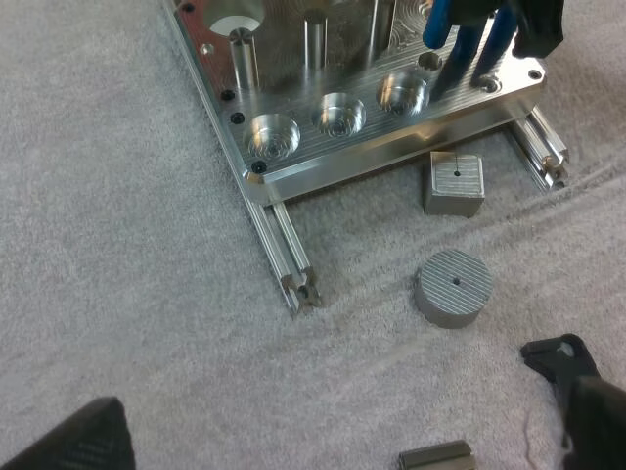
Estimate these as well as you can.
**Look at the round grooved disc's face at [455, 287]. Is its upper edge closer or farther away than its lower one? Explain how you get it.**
Normal (right, down, forward): x=-0.01, y=-0.48, z=-0.88
Result: farther away

